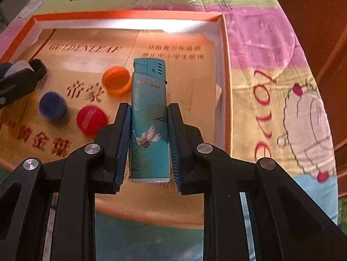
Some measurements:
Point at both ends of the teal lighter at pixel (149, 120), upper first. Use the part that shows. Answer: (148, 57) and (150, 183)
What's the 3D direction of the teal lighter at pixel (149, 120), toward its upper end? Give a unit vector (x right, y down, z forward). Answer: (-0.06, -0.96, 0.27)
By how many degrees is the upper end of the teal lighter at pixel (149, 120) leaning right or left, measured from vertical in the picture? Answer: 1 degree left.
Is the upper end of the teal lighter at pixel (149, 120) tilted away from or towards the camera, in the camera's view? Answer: Away.
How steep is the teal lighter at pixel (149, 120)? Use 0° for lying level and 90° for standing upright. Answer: 6 degrees.
